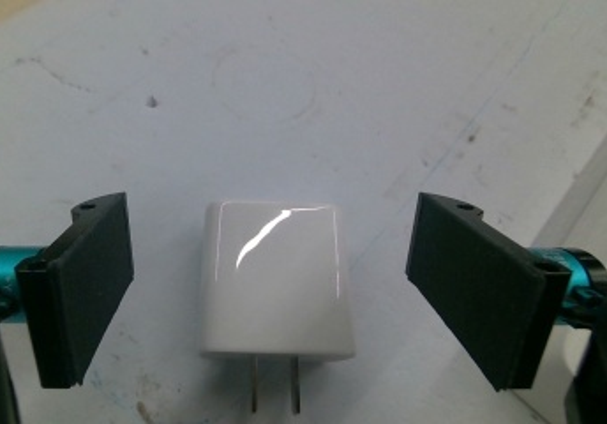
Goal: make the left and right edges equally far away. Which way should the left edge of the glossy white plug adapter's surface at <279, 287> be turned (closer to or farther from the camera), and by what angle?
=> Turn it 7 degrees farther from the camera
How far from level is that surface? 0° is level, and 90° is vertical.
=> 4 degrees
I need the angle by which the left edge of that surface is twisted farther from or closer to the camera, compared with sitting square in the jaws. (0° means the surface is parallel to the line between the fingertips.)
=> 1 degree closer
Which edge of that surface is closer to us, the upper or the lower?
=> Lower
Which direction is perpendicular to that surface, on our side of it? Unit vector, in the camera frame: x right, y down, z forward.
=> [0.17, -0.42, -0.89]
